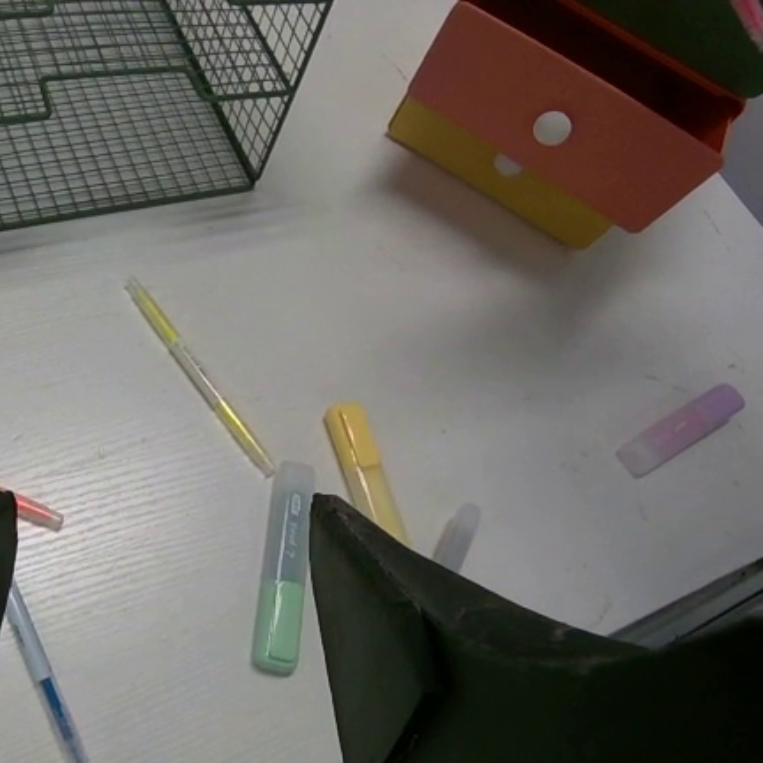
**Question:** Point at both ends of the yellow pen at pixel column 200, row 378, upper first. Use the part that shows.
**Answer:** column 128, row 280 and column 271, row 475

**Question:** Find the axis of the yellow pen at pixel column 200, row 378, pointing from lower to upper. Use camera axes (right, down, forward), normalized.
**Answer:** [-0.61, -0.78, 0.11]

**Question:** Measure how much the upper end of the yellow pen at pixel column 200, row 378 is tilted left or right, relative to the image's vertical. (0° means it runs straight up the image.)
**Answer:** 36° left.

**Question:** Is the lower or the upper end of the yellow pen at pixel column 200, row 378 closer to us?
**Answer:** Lower.

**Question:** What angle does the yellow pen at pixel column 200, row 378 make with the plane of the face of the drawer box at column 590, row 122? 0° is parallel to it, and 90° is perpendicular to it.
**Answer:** 23°.

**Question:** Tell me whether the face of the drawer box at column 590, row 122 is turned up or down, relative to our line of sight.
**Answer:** Down.

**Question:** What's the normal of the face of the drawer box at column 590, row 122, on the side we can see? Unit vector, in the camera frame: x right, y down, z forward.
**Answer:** [-0.35, 0.69, -0.64]

